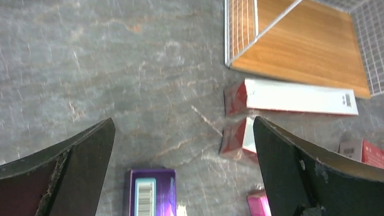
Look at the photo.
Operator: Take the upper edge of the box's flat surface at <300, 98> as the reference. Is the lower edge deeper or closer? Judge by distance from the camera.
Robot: closer
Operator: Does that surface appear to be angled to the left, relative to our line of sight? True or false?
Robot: false
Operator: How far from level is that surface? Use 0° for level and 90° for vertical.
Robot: 4 degrees
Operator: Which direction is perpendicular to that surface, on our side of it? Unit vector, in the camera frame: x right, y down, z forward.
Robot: x=0.36, y=-0.20, z=-0.91
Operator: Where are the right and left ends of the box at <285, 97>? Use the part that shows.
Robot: <358, 103> and <224, 91>
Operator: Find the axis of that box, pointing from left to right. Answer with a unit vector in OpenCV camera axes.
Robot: x=0.94, y=0.06, z=0.33
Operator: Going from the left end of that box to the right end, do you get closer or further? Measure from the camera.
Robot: further
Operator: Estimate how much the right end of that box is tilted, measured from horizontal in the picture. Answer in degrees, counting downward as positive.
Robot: 5
